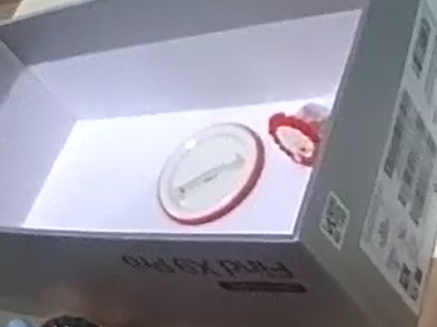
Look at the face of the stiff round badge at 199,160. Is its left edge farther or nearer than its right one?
farther
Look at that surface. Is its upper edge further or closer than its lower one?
further
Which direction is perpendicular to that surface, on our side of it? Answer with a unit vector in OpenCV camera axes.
(-0.53, -0.56, -0.64)
